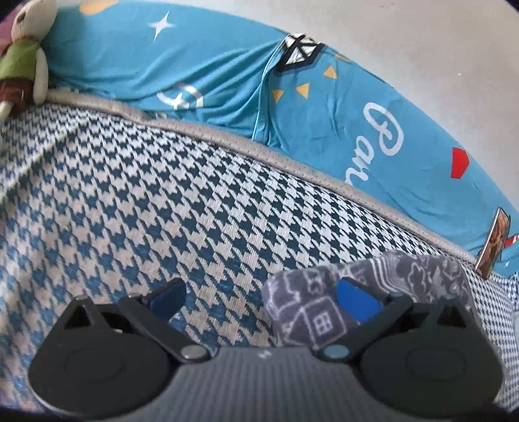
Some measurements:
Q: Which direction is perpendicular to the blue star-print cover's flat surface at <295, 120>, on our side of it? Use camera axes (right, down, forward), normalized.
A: x=-0.04, y=0.40, z=-0.92
